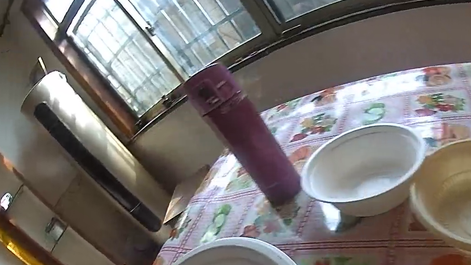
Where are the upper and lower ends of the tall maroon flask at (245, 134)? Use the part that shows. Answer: (199, 71) and (291, 199)
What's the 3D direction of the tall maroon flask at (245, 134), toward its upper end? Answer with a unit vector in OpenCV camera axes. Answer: (-0.56, -0.77, -0.30)
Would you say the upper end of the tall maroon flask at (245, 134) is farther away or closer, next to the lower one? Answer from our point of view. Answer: closer
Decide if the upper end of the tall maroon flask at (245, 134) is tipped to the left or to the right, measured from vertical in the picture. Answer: to the left
